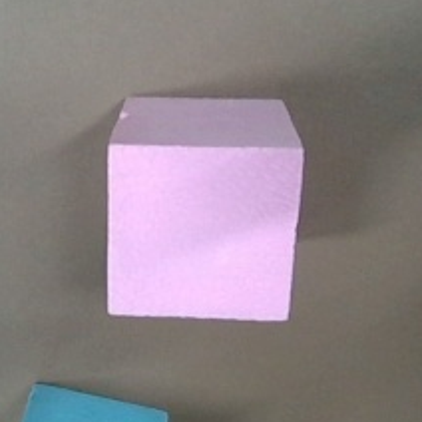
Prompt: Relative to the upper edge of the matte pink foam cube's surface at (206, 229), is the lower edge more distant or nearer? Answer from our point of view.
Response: more distant

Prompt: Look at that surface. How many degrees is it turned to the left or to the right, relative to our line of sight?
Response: right by 1°

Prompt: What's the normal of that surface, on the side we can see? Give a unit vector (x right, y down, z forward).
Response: x=0.02, y=0.37, z=-0.93

